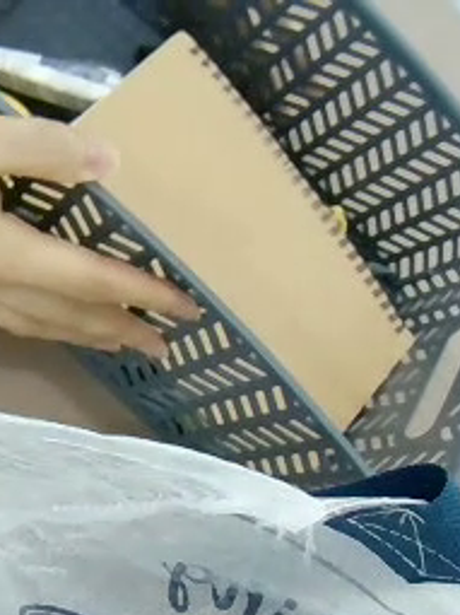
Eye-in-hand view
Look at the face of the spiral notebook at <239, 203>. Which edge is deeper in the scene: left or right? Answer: the right edge
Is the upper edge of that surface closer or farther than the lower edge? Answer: farther
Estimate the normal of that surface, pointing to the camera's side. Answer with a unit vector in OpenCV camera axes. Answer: (0.58, -0.09, -0.81)
